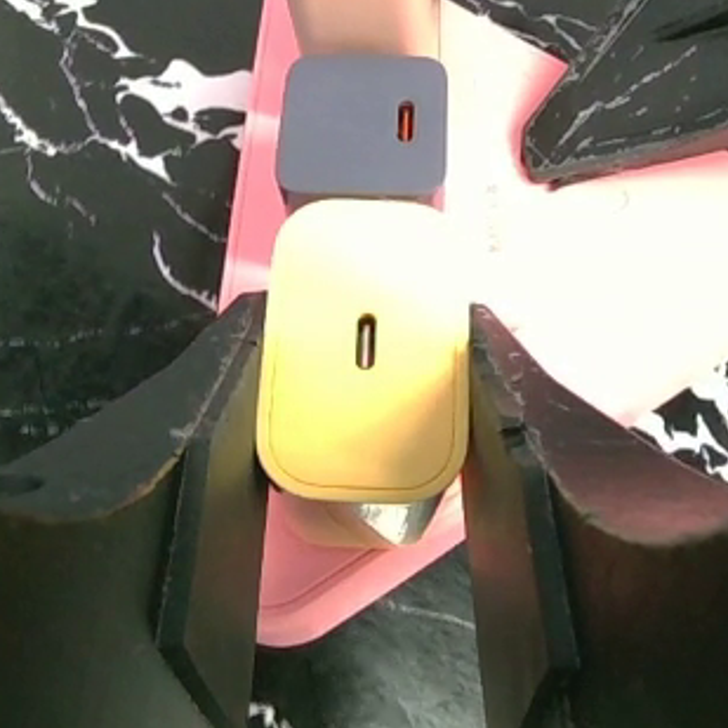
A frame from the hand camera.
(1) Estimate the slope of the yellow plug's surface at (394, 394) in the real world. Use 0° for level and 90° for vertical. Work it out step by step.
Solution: Normal (right, down, forward): [-0.05, -0.24, -0.97]
Up: [0.26, -0.32, -0.91]
Result: 18 degrees
